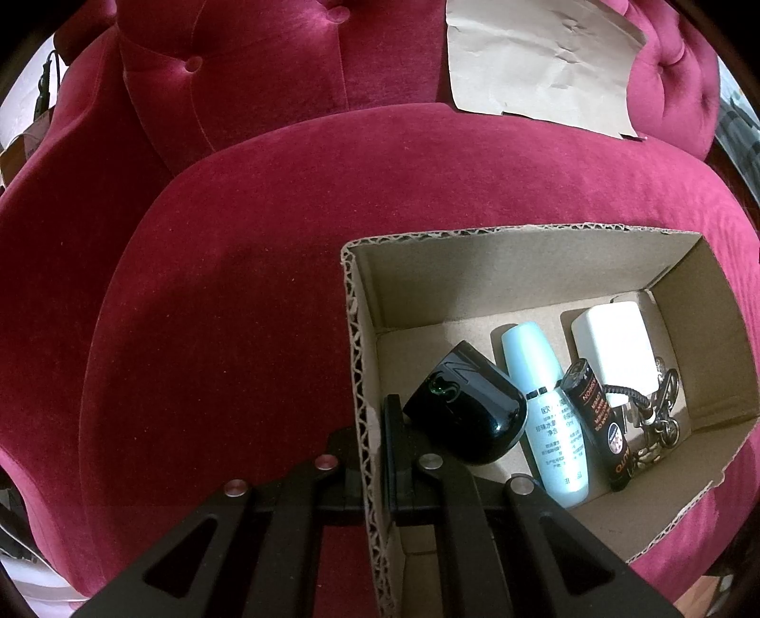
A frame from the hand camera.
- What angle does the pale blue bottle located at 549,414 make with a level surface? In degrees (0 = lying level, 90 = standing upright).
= 4°
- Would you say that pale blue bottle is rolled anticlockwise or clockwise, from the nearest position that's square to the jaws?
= anticlockwise
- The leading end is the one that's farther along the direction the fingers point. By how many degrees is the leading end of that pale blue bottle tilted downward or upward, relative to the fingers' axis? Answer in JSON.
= {"direction": "up", "degrees": 54}
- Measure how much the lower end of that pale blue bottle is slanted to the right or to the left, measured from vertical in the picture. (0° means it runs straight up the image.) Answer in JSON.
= {"direction": "right", "degrees": 15}
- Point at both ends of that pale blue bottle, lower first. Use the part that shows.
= 568,507 and 518,323
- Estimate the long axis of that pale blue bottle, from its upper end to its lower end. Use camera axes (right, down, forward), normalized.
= [0.23, 0.88, -0.40]
